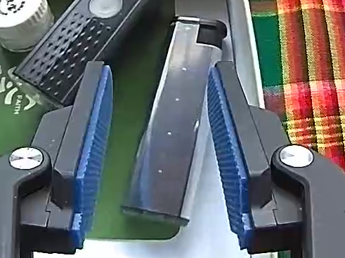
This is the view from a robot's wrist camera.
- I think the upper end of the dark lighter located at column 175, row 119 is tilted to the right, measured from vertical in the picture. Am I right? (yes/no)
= yes
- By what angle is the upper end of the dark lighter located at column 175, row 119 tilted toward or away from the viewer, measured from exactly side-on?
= away by 23°
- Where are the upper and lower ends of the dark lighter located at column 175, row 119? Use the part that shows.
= column 198, row 17 and column 150, row 220
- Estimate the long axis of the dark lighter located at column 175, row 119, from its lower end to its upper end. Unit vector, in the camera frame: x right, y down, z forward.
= [0.21, -0.91, 0.35]
